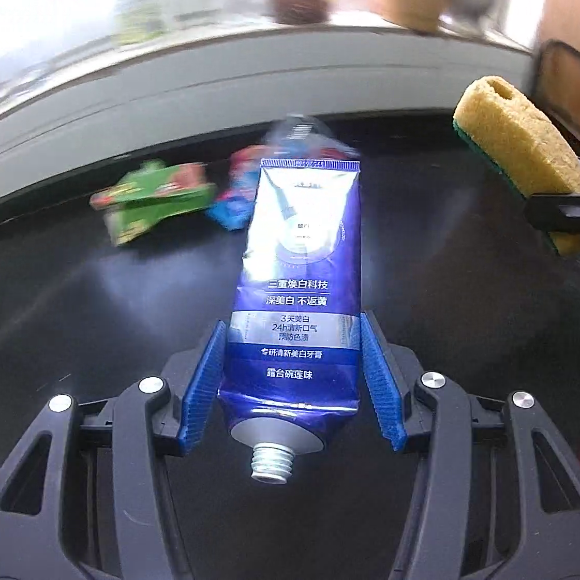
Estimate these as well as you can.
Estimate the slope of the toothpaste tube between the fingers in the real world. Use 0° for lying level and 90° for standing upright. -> 8 degrees
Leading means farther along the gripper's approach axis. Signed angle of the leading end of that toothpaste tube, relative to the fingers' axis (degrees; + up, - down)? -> 45
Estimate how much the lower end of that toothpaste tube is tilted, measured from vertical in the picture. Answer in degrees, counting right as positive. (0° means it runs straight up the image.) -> -6
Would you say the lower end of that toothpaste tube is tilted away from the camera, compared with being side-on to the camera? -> No
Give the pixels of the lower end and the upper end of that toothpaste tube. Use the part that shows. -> x=275, y=483 and x=311, y=156
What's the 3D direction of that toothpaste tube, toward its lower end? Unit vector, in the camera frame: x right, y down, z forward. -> [-0.11, 0.93, -0.36]
